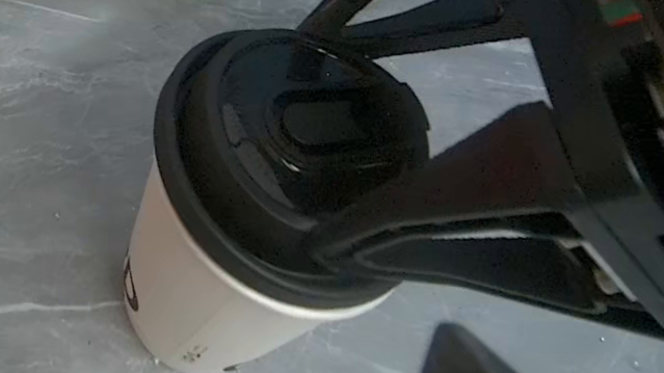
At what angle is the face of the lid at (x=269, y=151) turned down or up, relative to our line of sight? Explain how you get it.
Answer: Normal (right, down, forward): (0.39, -0.47, -0.79)
Result: 32° up
